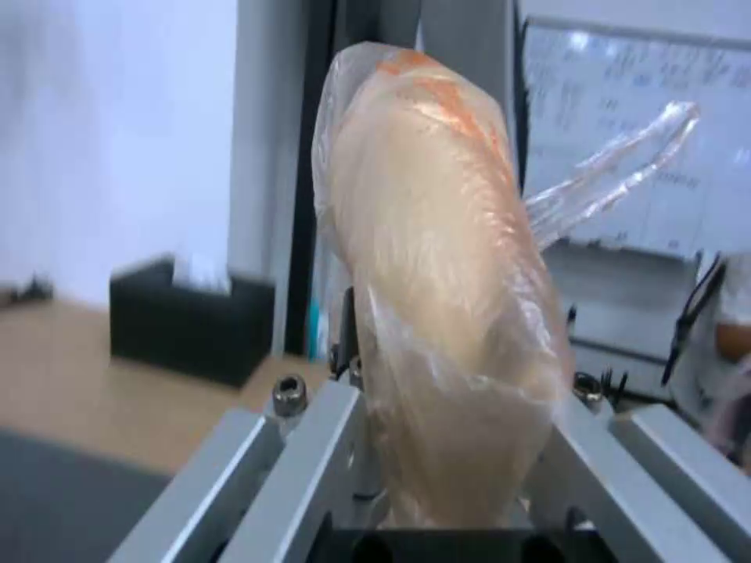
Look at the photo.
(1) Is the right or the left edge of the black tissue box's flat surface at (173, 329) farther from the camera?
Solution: left
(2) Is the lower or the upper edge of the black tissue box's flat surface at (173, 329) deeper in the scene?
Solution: lower
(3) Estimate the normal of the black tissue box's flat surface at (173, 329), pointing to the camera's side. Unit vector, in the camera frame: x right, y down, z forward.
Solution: x=-0.08, y=0.23, z=-0.97
